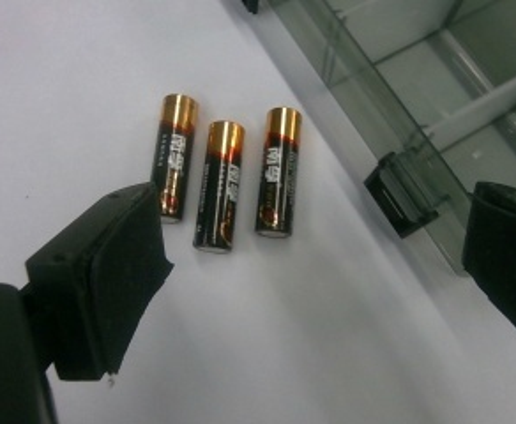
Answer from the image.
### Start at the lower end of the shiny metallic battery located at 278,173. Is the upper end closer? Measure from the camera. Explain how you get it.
Ends: upper 284,107; lower 273,236
Axis, lower to upper (right, down, forward): [0.09, -0.98, 0.16]
Result: no

